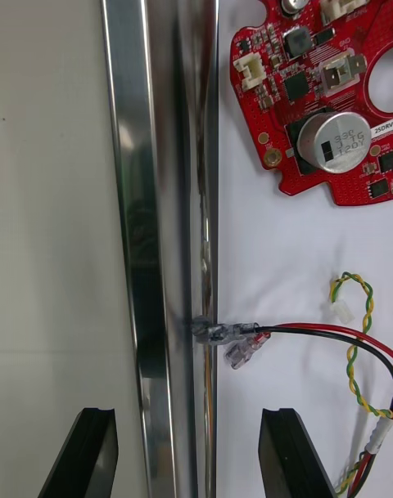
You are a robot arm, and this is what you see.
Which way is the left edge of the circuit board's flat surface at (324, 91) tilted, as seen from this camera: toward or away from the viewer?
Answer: toward
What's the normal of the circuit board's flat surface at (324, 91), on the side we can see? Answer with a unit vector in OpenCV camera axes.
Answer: x=0.07, y=0.40, z=-0.92
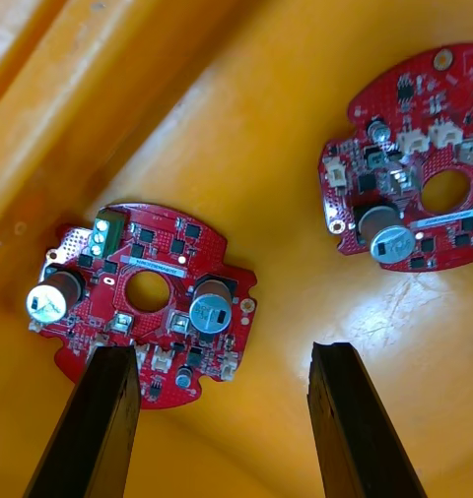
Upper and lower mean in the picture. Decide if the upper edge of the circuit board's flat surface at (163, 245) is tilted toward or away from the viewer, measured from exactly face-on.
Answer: toward
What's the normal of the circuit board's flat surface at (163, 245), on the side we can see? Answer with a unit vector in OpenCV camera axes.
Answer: x=-0.01, y=0.30, z=-0.95
